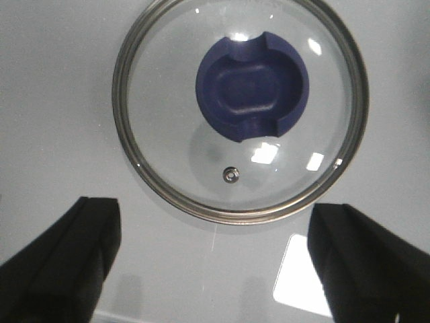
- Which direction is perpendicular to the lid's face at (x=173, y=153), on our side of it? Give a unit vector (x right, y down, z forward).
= [0.05, 0.05, -1.00]
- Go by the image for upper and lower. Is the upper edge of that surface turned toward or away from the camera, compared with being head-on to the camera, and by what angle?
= 1 deg toward
